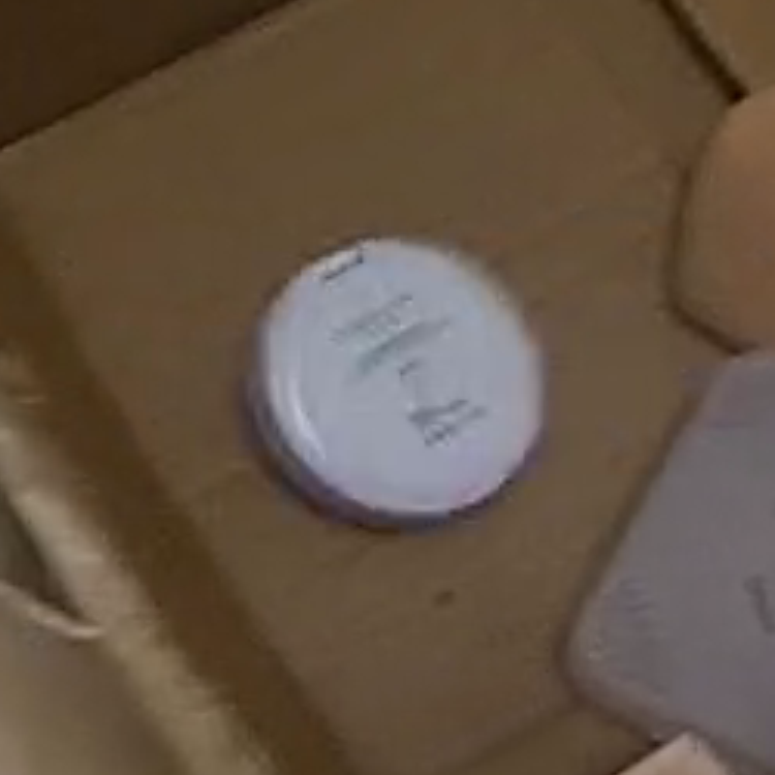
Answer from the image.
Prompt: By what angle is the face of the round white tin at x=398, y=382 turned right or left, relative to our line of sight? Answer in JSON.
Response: {"direction": "left", "degrees": 2}

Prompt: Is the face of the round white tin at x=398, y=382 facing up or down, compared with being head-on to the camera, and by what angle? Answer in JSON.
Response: {"direction": "up", "degrees": 11}

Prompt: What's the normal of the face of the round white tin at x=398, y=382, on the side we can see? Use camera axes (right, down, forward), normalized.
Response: (-0.04, -0.19, -0.98)

